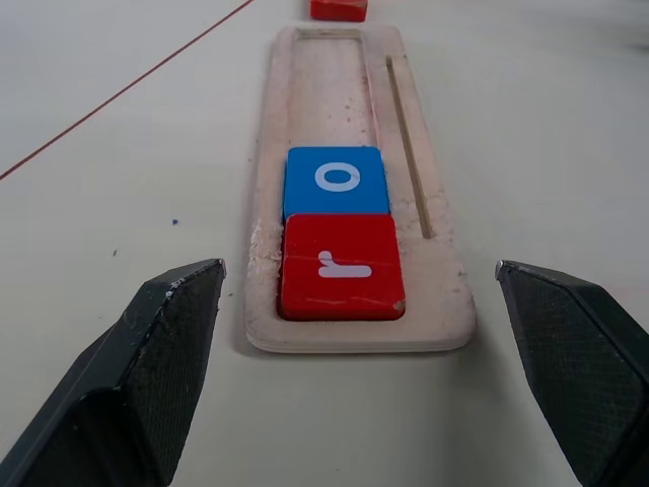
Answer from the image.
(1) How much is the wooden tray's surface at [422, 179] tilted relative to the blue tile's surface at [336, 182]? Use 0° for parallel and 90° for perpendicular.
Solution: 1 degree
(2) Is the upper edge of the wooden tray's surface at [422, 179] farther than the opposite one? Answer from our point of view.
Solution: yes
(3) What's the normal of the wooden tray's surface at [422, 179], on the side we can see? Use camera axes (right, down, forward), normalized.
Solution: x=0.03, y=-0.62, z=-0.78
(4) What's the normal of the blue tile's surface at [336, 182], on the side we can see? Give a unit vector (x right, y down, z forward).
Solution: x=0.02, y=-0.62, z=-0.79
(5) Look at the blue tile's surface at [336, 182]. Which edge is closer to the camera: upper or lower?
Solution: lower
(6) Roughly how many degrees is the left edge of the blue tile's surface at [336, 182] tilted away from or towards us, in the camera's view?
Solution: 4 degrees towards
